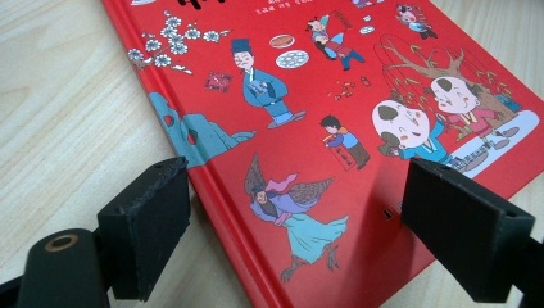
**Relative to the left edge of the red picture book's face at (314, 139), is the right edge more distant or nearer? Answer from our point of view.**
more distant

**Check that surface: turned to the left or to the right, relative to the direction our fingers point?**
to the right

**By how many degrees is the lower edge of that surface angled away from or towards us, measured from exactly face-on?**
towards us by 30°

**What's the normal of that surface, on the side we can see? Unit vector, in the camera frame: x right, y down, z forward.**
[0.12, -0.44, -0.89]

